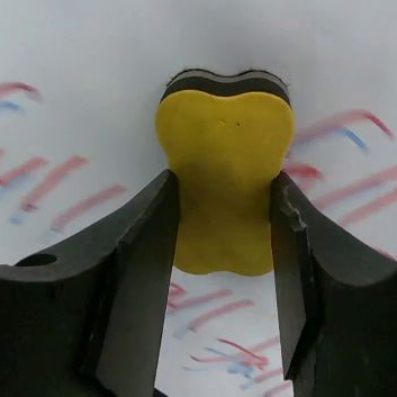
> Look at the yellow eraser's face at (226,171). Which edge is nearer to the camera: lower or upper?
The upper edge
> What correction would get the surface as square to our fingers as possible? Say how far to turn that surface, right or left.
0°
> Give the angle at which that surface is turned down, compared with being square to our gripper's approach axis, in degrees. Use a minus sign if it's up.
-23
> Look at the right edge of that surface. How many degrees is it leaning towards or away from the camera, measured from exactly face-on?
Towards the camera by 2°
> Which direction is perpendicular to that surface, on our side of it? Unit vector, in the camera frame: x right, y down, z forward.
[-0.09, 0.59, -0.80]
